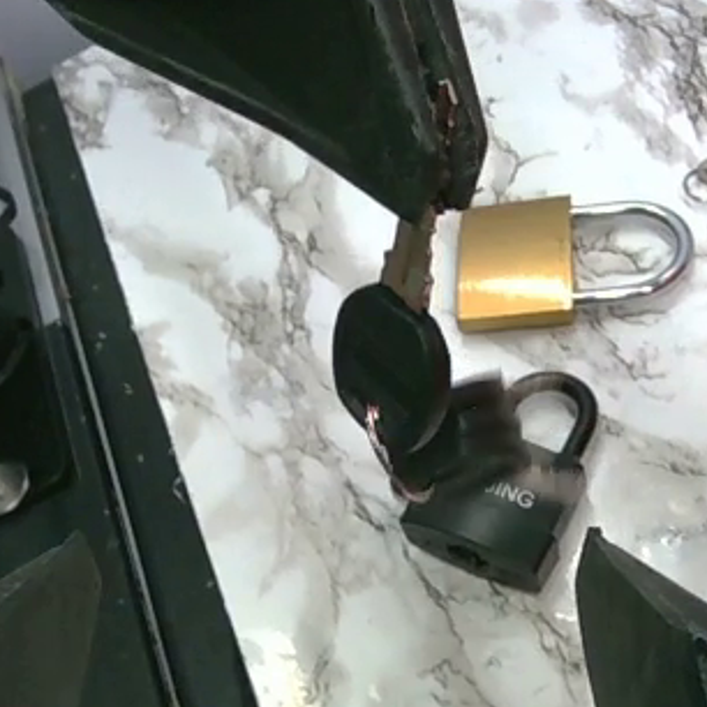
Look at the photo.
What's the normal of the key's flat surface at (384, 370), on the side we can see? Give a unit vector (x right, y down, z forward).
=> x=-0.72, y=0.28, z=-0.64
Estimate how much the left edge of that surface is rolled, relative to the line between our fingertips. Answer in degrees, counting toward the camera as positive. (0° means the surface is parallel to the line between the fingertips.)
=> -45
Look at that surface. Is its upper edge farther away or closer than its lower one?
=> closer
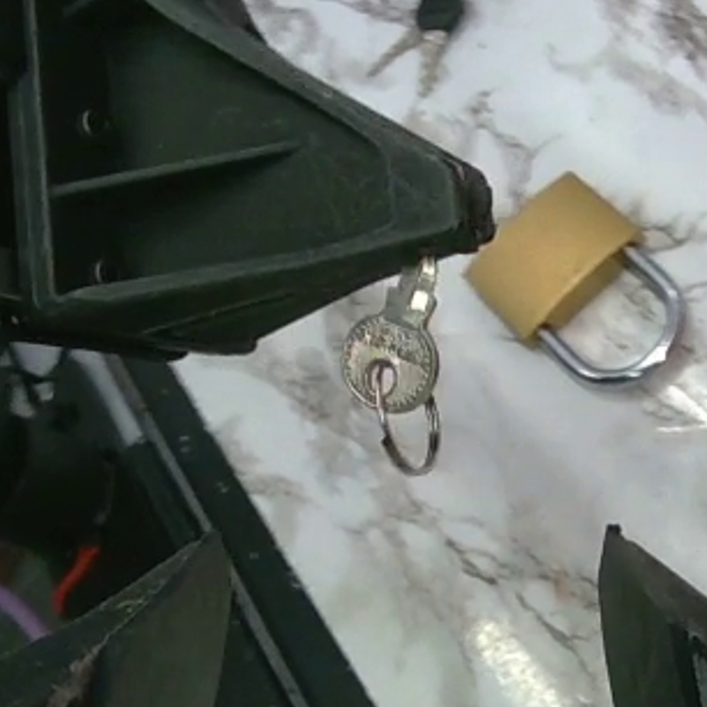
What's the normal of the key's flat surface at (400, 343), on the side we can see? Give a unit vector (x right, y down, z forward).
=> x=-0.53, y=-0.15, z=-0.83
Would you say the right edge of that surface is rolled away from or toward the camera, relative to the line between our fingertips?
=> toward
